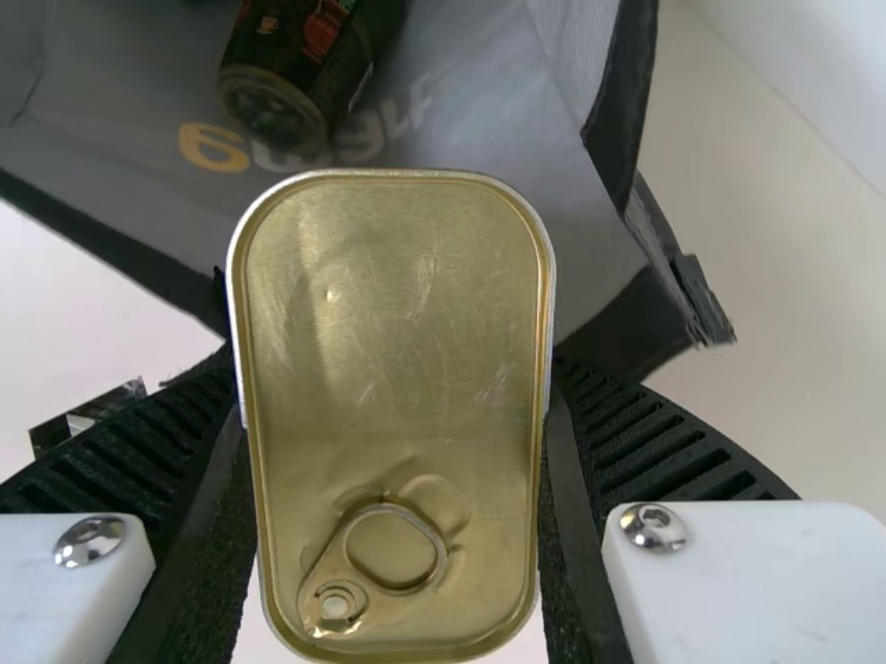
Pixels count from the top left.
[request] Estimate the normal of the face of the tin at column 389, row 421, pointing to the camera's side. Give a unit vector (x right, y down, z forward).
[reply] x=0.07, y=0.14, z=-0.99
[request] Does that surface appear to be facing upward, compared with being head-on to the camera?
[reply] no
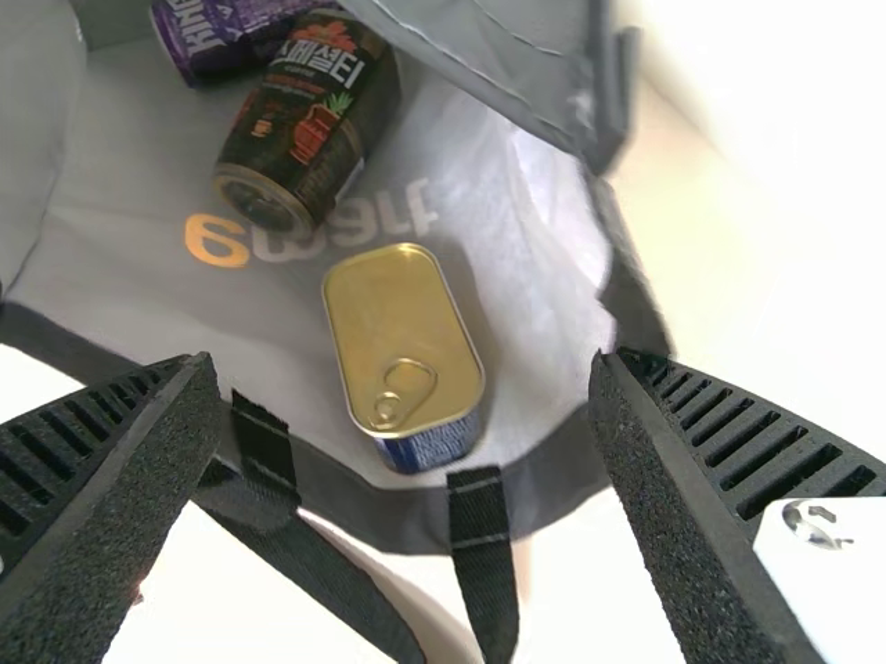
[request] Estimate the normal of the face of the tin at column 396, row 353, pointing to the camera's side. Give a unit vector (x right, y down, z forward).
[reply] x=-0.04, y=-0.52, z=-0.85
